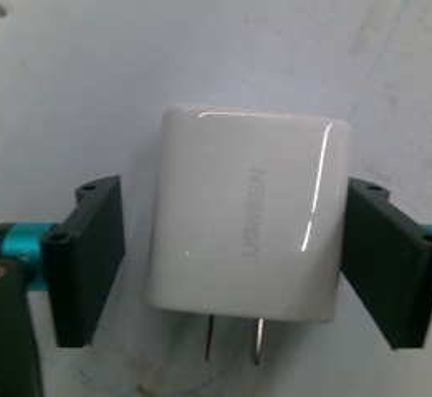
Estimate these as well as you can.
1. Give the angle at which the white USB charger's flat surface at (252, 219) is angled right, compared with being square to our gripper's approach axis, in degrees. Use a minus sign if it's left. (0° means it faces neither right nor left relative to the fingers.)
0
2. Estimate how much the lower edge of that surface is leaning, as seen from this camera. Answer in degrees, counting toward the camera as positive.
0
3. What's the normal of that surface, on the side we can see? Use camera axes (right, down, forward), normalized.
x=0.06, y=-0.06, z=-1.00
